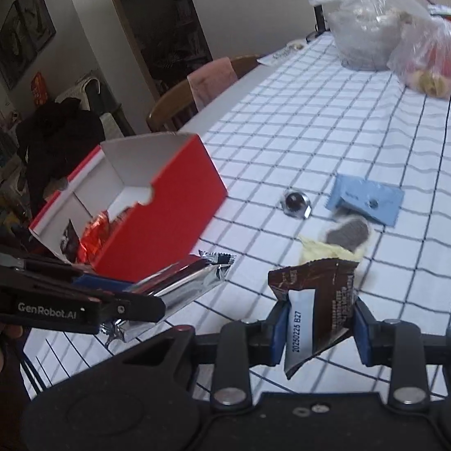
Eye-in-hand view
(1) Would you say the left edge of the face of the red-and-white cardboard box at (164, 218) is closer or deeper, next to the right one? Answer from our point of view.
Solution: closer
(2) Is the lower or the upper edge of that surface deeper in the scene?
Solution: the lower edge
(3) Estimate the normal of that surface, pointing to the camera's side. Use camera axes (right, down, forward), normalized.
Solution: [0.77, 0.12, -0.62]
